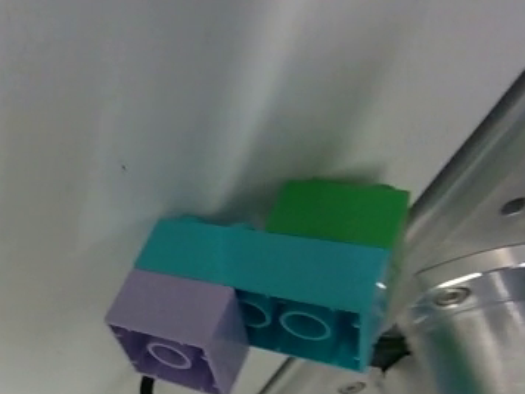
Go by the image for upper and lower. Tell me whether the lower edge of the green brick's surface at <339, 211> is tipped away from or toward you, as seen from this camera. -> toward
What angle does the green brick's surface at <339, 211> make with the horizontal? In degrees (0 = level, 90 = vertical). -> 89 degrees
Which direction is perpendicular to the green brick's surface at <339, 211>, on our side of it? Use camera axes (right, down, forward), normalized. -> [-0.14, -0.71, -0.69]
